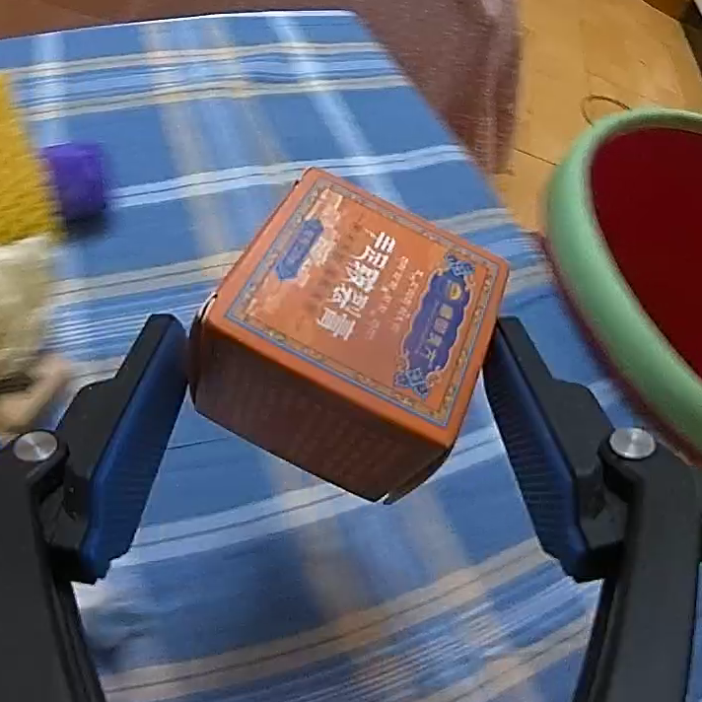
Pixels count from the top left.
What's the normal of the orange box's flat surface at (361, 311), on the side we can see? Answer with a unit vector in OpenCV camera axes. [0.25, -0.37, -0.90]
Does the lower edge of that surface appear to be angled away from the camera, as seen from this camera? No.
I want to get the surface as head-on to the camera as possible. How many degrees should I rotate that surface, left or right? Turn it left by 17°.
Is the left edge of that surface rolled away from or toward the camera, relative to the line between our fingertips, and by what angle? Toward the camera by 13°.
